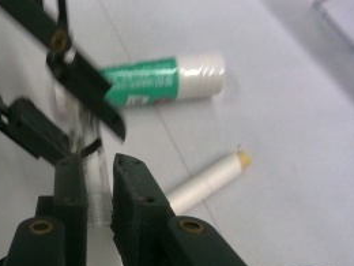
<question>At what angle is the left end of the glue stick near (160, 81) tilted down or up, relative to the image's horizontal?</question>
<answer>9° down</answer>
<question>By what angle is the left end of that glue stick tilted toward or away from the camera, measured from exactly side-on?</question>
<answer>12° toward the camera</answer>
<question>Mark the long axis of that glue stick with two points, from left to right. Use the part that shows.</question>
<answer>(102, 90) and (225, 71)</answer>
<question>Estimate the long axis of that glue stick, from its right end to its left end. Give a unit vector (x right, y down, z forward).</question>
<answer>[-0.97, 0.13, -0.23]</answer>
